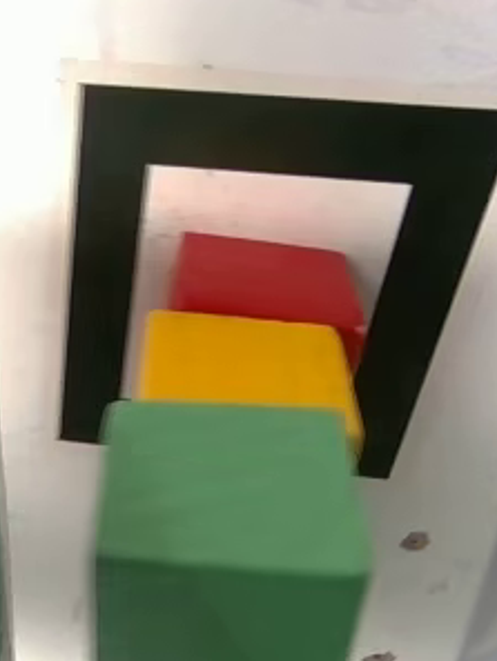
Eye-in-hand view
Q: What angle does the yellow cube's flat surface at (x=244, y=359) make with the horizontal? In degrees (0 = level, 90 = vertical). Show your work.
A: Normal (right, down, forward): [0.12, -0.85, -0.51]
Up: [0.05, 0.50, -0.86]
Result: 89 degrees
